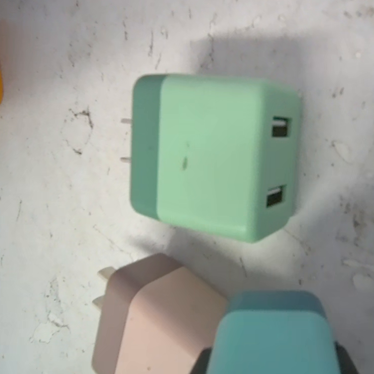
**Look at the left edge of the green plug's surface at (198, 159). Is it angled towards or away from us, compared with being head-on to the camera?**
away

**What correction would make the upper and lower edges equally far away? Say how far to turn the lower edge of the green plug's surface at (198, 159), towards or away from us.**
turn it towards us by 5°

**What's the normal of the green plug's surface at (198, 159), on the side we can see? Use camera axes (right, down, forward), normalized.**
x=-0.64, y=0.13, z=-0.76

